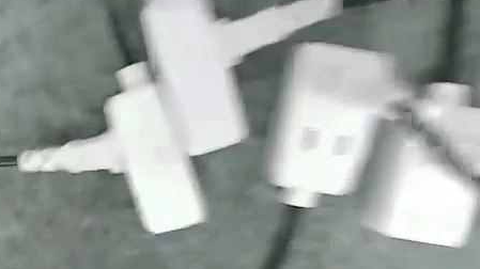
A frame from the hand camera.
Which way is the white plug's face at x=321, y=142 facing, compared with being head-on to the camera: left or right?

right

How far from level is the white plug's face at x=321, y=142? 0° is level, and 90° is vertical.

6°

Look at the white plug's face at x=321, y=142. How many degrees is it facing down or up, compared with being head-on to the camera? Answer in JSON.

{"direction": "down", "degrees": 11}

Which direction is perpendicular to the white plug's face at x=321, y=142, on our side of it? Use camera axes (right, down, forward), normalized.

x=0.08, y=0.17, z=-0.98

